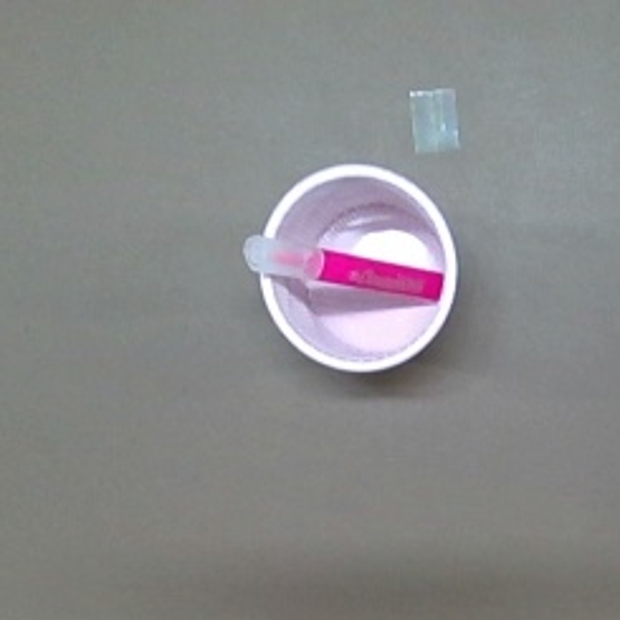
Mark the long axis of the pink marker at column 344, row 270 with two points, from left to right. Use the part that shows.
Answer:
column 243, row 252 and column 442, row 287
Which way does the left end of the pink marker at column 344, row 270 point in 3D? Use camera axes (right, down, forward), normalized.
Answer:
(-0.77, -0.08, -0.63)
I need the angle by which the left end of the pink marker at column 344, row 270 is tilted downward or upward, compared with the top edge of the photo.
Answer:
10 degrees up
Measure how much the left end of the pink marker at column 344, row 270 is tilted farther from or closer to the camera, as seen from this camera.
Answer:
41 degrees closer
